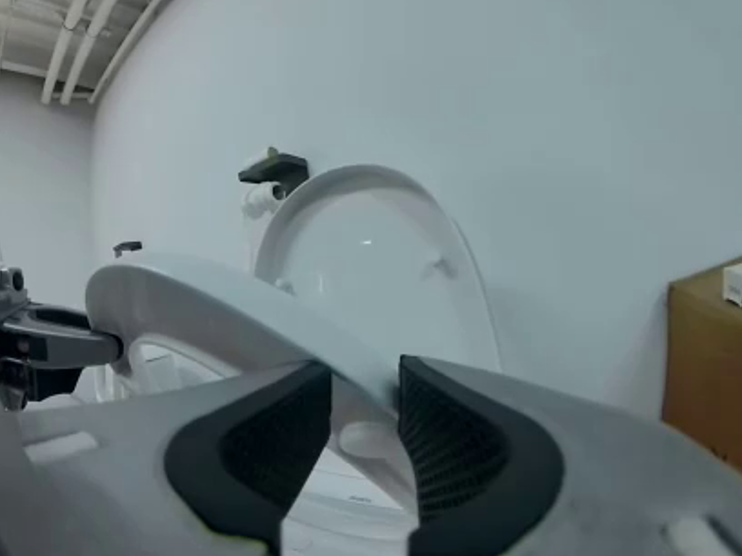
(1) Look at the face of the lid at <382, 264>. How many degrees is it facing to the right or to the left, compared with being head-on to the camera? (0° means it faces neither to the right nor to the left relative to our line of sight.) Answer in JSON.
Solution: {"direction": "left", "degrees": 21}
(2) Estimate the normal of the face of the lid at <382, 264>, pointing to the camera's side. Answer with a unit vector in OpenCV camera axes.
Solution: (-0.40, 0.02, -0.92)
